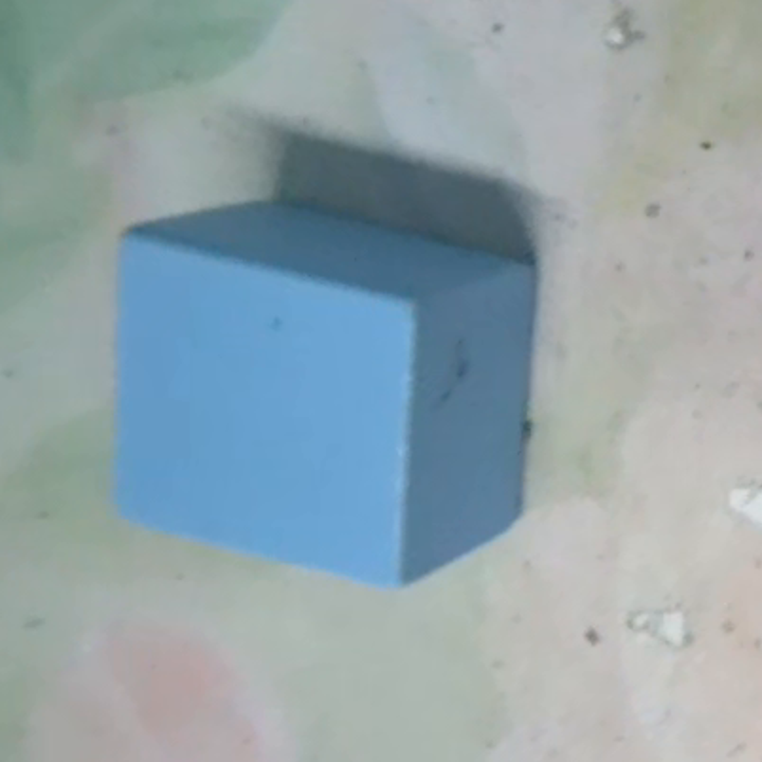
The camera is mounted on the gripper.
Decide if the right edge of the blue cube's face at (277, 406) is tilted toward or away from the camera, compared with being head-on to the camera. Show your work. Normal (right, down, forward): [-0.67, 0.28, -0.68]
Result: Toward
